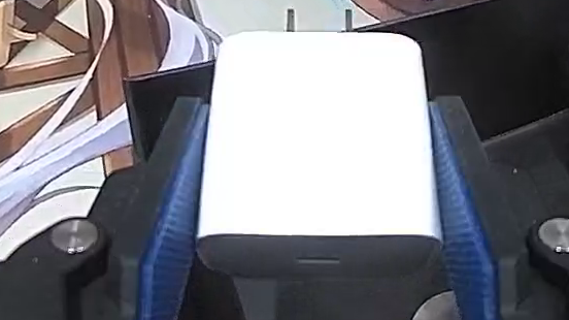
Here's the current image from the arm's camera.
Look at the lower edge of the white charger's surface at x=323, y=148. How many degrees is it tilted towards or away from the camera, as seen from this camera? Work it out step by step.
Normal (right, down, forward): [-0.04, -0.48, -0.88]
Result: towards by 30 degrees
